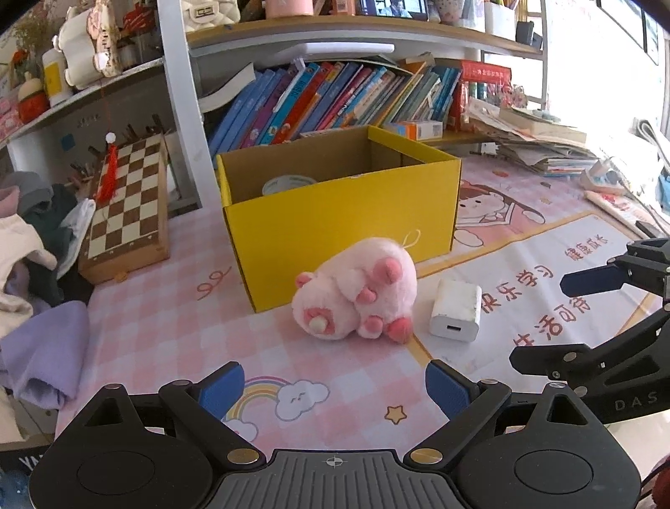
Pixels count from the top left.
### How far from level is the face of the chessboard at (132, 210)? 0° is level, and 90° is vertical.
25°

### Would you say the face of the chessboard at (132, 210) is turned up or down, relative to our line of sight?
Up

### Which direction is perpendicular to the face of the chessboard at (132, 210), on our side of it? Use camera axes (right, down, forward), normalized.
[0.08, -0.53, -0.85]

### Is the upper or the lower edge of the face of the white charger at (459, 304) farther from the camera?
Upper

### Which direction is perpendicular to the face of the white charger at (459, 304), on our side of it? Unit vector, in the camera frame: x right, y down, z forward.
[-0.09, -0.83, -0.56]

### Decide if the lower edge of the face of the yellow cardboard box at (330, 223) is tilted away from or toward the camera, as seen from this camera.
Away

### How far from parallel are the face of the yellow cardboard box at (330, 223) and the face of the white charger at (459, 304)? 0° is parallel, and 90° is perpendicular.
89°

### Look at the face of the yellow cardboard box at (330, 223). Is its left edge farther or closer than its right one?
Closer

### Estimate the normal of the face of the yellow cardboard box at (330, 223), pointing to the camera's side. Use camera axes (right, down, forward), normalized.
[0.36, 0.51, -0.78]

